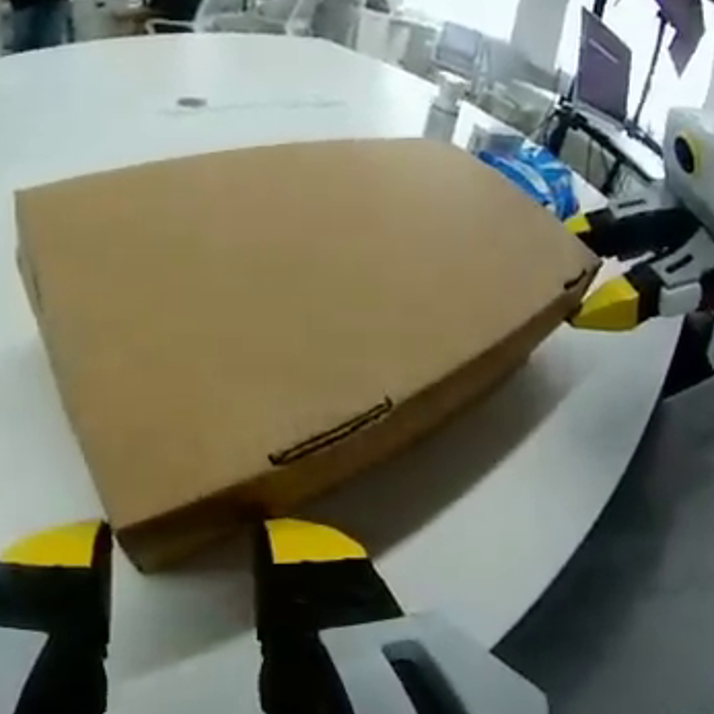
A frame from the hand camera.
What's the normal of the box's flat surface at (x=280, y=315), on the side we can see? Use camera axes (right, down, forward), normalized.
(0.34, -0.60, -0.73)
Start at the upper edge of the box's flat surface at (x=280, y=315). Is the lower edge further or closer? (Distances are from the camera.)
Closer
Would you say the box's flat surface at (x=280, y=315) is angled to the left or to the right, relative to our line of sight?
Right
